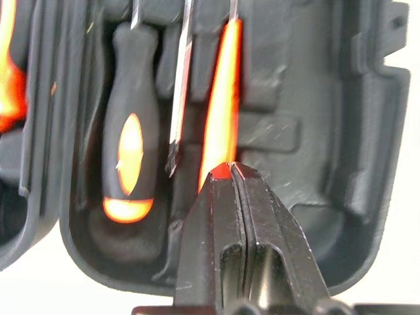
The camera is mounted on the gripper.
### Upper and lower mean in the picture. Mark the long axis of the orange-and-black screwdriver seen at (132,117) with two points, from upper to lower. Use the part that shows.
(137,0) and (128,222)

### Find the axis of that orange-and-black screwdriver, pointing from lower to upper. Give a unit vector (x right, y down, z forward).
[0.03, -1.00, 0.05]

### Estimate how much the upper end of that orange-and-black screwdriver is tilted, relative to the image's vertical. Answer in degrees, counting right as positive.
3

